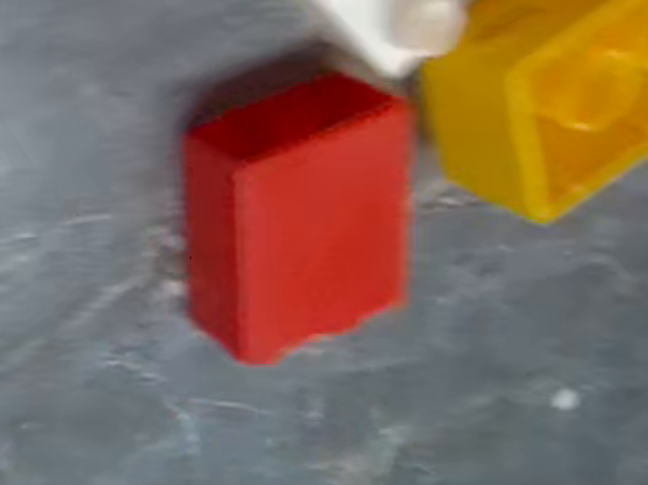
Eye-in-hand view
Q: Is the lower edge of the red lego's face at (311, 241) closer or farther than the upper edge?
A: farther
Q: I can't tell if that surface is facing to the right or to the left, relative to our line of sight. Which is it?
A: right
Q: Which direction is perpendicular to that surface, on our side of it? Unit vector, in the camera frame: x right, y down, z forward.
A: x=0.65, y=0.43, z=-0.62
